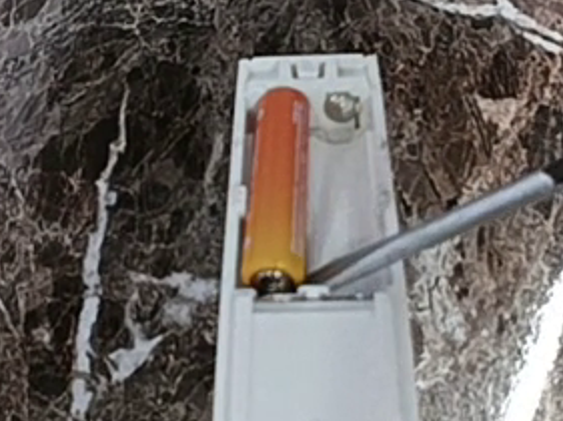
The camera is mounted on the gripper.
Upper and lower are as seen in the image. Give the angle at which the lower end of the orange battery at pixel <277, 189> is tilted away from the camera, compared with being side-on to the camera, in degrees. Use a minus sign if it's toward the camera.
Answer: -41
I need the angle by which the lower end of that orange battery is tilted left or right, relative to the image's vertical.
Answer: 4 deg left
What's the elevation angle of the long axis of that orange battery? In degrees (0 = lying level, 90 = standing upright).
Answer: 26 deg
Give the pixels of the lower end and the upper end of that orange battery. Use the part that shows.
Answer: <271, 292> and <284, 86>
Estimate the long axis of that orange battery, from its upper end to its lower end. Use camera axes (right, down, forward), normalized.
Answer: x=-0.05, y=0.78, z=-0.62
